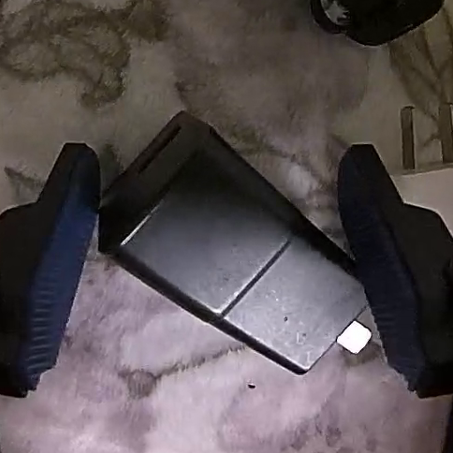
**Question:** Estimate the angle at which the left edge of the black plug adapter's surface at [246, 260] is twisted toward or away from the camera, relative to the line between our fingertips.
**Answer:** 13° toward.

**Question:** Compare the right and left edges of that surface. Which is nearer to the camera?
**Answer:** Left.

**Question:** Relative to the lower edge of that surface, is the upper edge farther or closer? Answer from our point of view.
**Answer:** Closer.

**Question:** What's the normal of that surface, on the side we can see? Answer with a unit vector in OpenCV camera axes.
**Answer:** [0.25, 0.29, -0.92]

